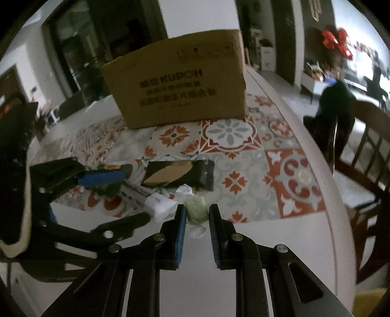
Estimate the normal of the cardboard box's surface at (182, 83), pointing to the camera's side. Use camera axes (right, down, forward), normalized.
x=-0.12, y=0.75, z=-0.65
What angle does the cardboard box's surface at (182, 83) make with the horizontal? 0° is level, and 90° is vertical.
89°
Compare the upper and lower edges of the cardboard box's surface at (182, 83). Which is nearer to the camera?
The upper edge
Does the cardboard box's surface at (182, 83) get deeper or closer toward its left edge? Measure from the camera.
Deeper
